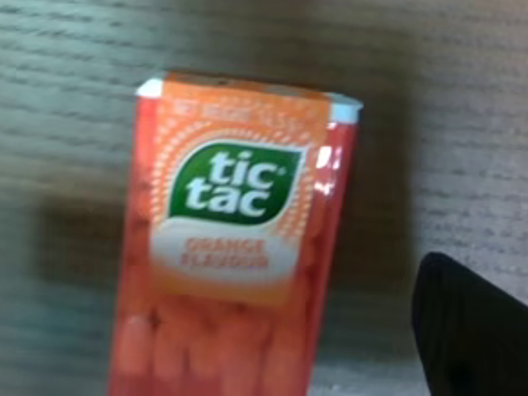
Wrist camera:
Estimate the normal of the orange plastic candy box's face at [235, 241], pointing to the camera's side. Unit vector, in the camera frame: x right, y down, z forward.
[0.07, 0.33, -0.94]

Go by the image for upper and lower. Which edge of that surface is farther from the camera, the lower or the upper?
lower

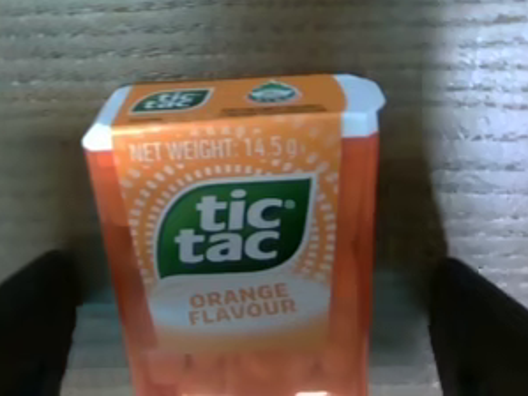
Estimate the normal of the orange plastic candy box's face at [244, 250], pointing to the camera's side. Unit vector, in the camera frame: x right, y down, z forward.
[0.04, 0.54, -0.84]

